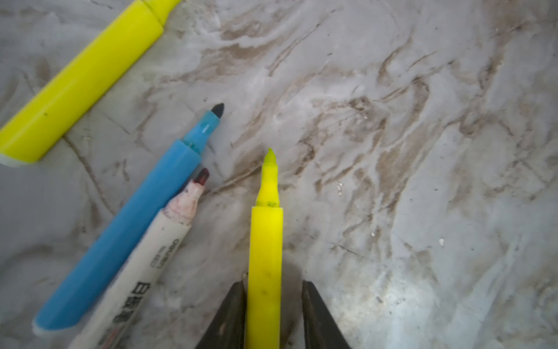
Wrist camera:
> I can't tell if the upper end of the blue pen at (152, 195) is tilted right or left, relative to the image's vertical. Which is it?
right
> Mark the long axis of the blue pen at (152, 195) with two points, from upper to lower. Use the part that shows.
(223, 104) and (43, 335)
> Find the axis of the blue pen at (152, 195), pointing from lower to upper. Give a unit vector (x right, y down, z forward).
(0.60, -0.79, 0.15)
